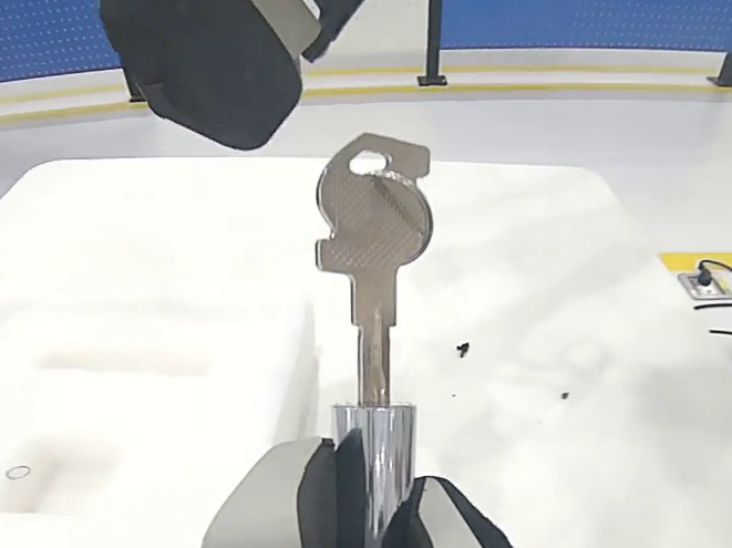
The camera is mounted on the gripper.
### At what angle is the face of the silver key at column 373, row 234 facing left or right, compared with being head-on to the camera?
2° right

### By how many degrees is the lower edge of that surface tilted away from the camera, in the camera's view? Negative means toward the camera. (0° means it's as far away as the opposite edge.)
-3

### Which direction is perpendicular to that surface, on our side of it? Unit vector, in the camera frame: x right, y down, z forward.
x=0.03, y=0.00, z=-1.00

